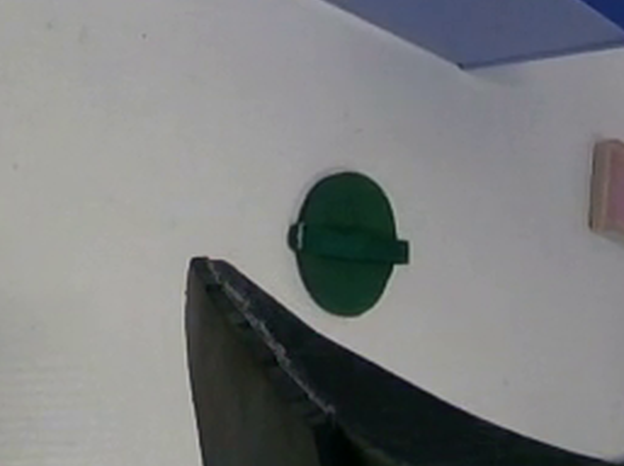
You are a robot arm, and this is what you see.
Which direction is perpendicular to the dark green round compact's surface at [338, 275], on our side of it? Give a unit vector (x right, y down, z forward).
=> (0.73, -0.03, -0.68)
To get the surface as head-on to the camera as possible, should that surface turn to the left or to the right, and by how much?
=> turn it 49° to the left
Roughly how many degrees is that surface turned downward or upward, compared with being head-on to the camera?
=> 0°
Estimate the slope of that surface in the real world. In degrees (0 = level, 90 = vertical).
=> 3°
